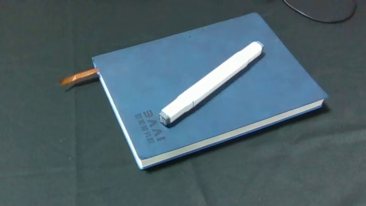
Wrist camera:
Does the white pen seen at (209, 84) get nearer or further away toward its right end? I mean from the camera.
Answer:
further away
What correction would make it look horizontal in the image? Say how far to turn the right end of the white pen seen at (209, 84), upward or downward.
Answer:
turn it downward by 38 degrees
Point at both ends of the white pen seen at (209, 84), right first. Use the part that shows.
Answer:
(261, 43) and (160, 121)
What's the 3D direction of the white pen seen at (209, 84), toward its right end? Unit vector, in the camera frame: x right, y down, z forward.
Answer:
[0.68, -0.51, 0.53]
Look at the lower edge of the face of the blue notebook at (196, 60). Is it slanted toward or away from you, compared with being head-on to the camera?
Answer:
toward me
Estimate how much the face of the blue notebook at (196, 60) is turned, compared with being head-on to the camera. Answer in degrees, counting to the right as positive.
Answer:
6
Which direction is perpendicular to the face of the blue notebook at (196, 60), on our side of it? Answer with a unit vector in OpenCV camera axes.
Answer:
[0.05, -0.68, -0.73]
